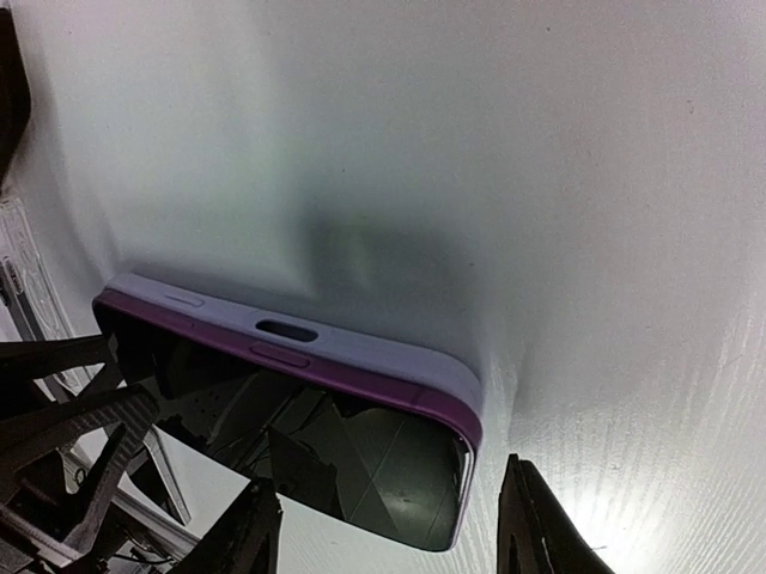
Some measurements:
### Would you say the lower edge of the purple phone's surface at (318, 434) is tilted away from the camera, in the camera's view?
Yes.

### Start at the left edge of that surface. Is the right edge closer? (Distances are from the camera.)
Yes.

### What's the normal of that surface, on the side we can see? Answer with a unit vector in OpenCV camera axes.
(-0.40, 0.44, -0.81)

